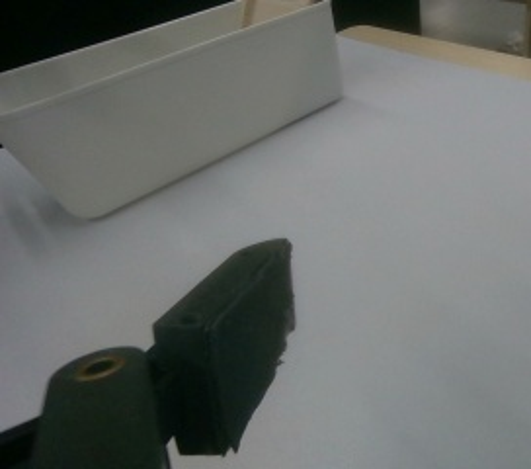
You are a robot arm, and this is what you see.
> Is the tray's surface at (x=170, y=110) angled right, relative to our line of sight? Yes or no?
Yes.
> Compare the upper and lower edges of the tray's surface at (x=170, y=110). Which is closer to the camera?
Upper.
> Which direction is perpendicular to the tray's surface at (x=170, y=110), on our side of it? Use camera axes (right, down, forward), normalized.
x=0.46, y=0.46, z=-0.76
